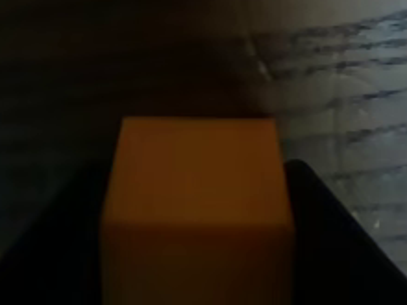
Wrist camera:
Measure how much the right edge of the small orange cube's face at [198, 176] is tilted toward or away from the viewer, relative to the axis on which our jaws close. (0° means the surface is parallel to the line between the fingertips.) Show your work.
Normal (right, down, forward): [0.02, -0.79, -0.62]
Line between the fingertips: [1.00, 0.03, -0.03]
Result: 1° away
